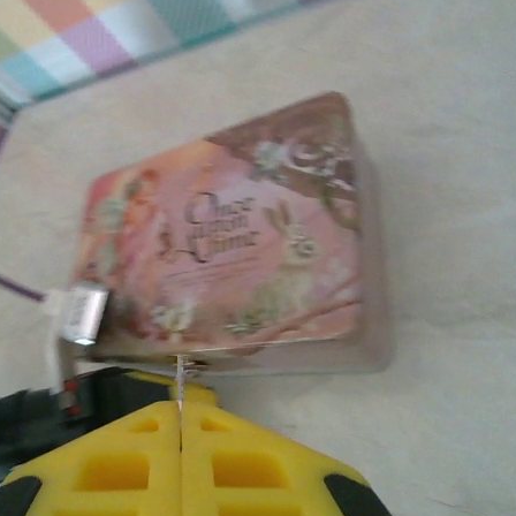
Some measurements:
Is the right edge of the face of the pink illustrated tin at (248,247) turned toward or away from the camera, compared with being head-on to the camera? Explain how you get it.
Normal (right, down, forward): [-0.44, -0.37, -0.82]
Result: toward
